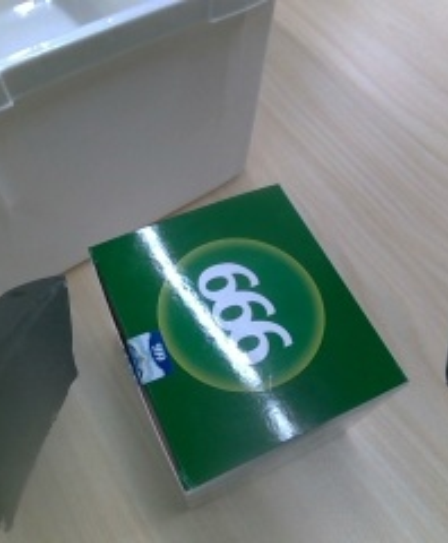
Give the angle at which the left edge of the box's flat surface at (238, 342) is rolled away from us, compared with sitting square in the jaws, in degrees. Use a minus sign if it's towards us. -1
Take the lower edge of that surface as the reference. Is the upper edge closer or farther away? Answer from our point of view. farther away
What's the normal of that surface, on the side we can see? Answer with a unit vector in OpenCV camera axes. x=0.04, y=-0.49, z=-0.87
